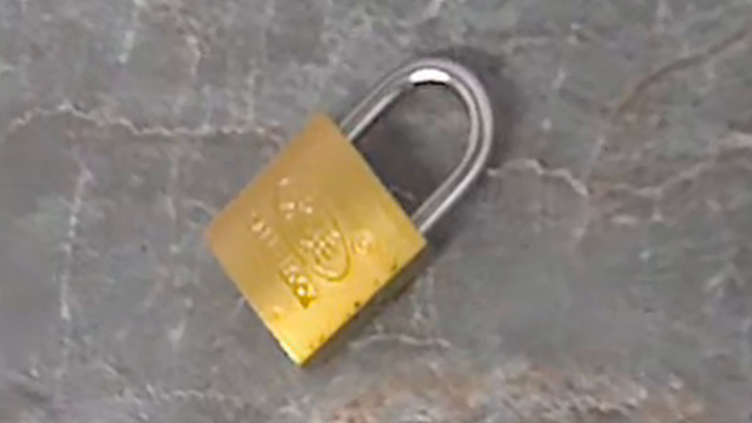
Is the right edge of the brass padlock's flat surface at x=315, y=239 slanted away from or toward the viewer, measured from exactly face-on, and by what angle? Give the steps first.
Normal (right, down, forward): x=-0.25, y=-0.24, z=-0.94
Result: toward by 17 degrees
